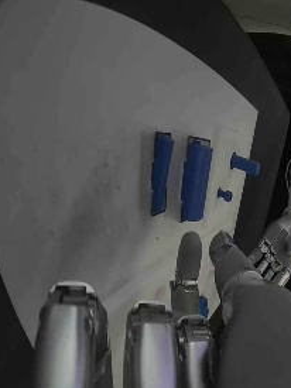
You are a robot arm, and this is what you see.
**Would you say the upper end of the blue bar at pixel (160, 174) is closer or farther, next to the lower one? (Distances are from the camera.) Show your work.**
Ends: upper (165, 132); lower (156, 215)
Axis, lower to upper (right, down, forward): [0.06, -0.95, -0.32]
Result: Closer.

